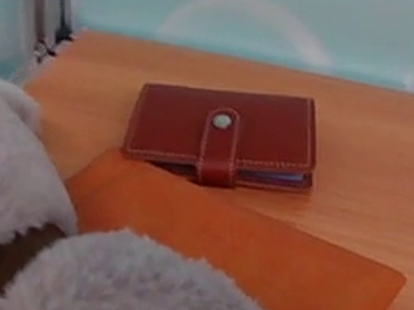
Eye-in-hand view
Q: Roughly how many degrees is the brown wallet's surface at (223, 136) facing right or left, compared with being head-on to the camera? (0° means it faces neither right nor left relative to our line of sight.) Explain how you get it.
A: Normal (right, down, forward): (0.00, -0.77, -0.64)
Result: Right by 2°.
